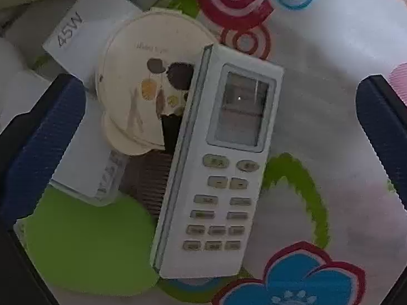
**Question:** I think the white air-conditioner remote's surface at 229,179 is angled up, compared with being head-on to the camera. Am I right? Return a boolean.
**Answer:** False

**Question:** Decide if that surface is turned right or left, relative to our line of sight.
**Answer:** Right

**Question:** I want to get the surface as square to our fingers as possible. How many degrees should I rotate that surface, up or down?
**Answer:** Turn it 35° down

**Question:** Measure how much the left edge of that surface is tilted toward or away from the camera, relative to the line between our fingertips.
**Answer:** 24° toward the camera

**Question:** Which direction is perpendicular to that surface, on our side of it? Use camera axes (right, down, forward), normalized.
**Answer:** (0.37, 0.14, -0.92)

